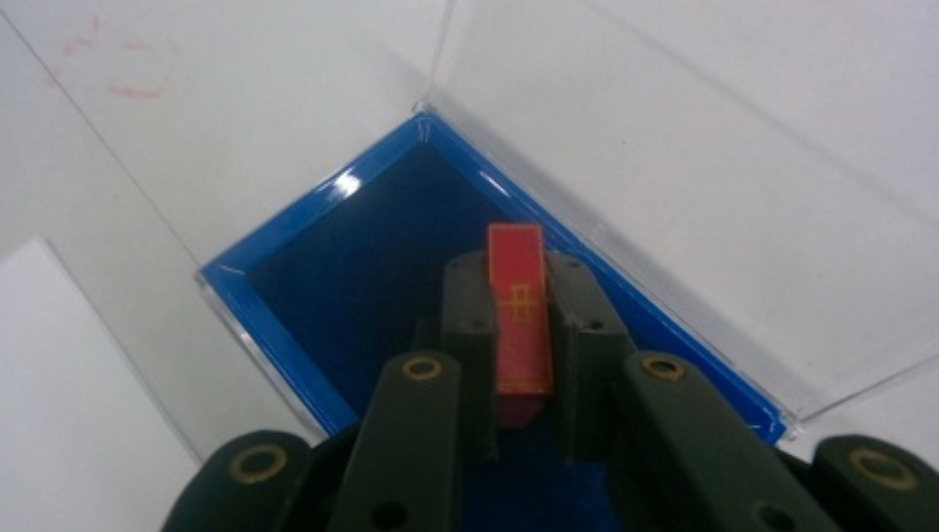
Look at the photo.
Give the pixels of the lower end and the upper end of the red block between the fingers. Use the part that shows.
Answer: (528, 426) and (513, 223)
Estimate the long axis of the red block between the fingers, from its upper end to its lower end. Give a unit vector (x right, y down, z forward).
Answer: x=0.03, y=0.90, z=-0.43
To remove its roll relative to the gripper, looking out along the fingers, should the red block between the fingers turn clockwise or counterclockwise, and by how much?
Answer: Turn it 2° clockwise.
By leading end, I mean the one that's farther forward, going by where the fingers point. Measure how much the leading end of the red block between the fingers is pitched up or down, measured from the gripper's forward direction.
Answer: 46° up.
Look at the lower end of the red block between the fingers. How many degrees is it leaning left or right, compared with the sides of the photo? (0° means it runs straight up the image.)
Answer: 4° right.
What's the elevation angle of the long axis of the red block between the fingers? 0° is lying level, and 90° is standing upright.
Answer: 2°.
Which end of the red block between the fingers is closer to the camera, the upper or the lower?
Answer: Lower.
